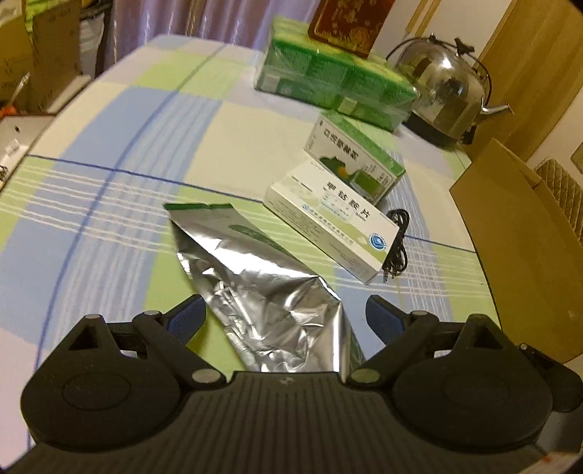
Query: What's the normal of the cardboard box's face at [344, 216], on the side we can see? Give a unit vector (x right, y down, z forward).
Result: (0.31, -0.53, -0.79)
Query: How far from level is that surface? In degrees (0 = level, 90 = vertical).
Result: 1°
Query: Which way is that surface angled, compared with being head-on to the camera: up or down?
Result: up
